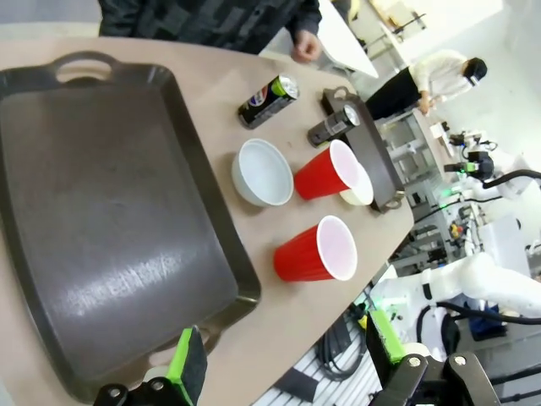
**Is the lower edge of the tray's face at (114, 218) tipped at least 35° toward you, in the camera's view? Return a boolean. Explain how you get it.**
Normal (right, down, forward): (0.69, -0.34, -0.64)
Result: false

